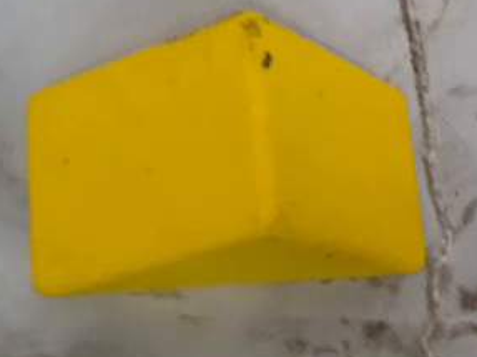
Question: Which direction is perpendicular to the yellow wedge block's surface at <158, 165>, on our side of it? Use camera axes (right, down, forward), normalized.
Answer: x=-0.63, y=-0.17, z=-0.76

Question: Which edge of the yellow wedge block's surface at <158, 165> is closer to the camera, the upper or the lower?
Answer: Lower.

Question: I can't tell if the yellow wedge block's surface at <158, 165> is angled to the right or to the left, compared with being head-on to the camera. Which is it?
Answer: Left.

